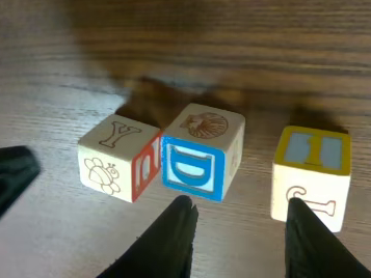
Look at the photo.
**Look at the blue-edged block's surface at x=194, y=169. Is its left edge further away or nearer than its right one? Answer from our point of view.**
further away

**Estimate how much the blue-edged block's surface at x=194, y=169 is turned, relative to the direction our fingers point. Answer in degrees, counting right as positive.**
-17

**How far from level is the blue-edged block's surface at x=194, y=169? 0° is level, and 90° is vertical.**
2 deg

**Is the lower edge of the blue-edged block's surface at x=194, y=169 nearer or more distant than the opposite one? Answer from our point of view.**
more distant

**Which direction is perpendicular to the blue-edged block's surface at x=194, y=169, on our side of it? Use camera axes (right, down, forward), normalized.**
(-0.42, 0.51, -0.75)

